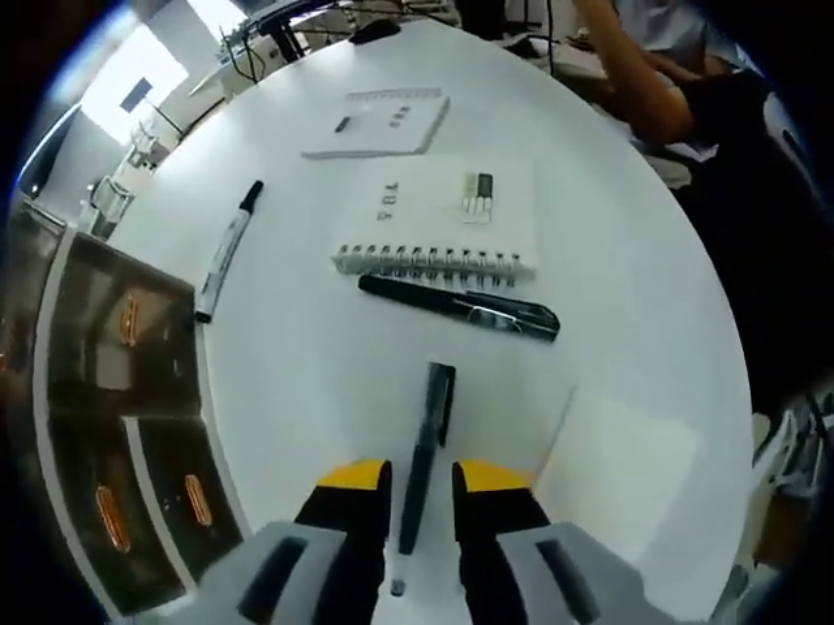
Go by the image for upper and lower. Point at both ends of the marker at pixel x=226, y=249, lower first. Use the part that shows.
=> x=200, y=321 and x=261, y=181
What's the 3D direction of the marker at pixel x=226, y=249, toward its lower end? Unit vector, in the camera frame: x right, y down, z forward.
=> [-0.26, 0.94, -0.22]
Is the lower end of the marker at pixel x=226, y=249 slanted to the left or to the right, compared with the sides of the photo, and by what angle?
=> 24 degrees to the left.
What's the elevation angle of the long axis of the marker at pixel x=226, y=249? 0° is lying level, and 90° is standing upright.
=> 0 degrees.
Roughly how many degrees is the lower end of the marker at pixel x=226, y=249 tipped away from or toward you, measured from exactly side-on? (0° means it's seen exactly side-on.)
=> 13 degrees toward me.
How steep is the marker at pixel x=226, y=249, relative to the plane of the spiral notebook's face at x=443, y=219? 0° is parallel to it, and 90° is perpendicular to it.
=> 1 degree.
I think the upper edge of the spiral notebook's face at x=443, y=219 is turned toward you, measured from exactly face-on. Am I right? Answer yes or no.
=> No.
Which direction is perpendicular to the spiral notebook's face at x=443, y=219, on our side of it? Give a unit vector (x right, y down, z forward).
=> [-0.18, -0.28, -0.94]
